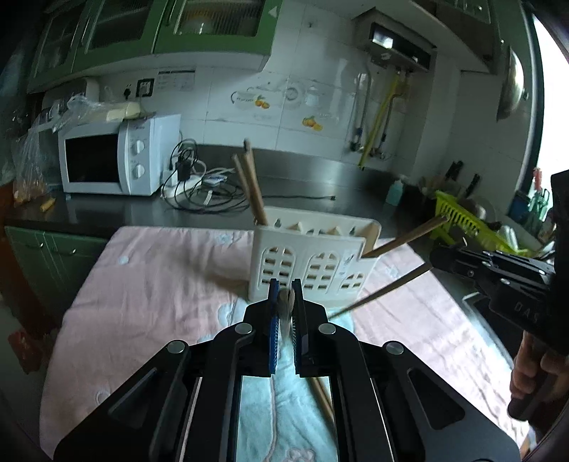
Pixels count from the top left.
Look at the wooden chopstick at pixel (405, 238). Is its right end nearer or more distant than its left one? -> Nearer.
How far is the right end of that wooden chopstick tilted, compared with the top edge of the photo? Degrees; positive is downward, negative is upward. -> -27
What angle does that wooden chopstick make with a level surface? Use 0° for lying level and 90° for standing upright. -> 54°.
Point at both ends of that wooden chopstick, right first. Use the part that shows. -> (446, 216) and (362, 259)
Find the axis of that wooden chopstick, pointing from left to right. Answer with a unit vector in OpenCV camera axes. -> (0.60, -0.42, -0.68)
